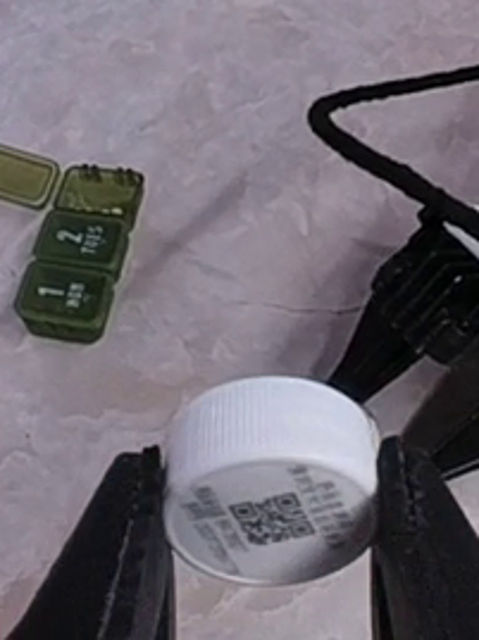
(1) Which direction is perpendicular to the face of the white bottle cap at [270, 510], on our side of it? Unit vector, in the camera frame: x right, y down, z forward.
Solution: x=-0.07, y=0.60, z=-0.80
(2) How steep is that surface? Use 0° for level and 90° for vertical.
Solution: 67 degrees.
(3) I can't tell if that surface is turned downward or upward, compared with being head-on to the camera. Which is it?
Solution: Down.
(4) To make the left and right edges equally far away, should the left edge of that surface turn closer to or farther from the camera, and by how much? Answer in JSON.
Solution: {"turn": "closer", "degrees": 3}
